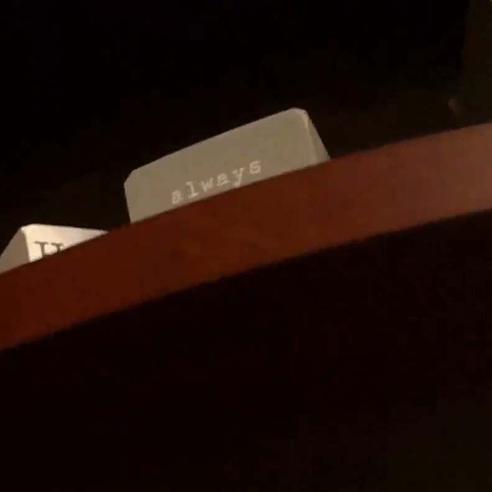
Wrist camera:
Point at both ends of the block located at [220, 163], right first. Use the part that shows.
[321, 129] and [124, 202]
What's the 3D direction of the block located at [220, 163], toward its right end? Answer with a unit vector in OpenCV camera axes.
[0.93, -0.29, -0.23]
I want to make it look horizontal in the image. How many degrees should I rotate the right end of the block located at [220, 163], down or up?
turn it 20° down
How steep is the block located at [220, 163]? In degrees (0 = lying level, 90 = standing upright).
1°
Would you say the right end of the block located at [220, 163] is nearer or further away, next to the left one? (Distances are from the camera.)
nearer
